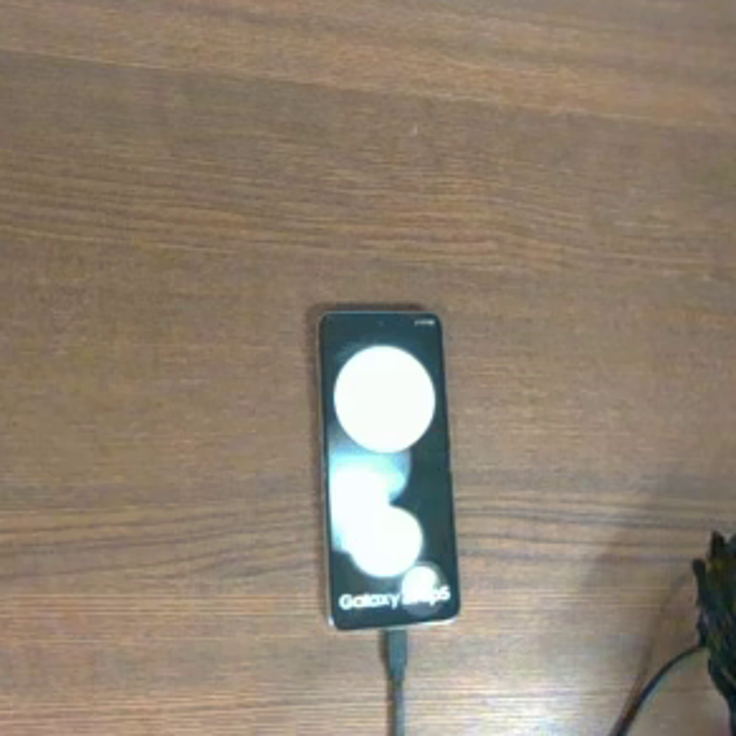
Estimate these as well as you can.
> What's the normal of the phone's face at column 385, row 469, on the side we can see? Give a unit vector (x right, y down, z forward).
[0.25, -0.12, -0.96]
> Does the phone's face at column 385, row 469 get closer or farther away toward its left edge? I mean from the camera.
closer
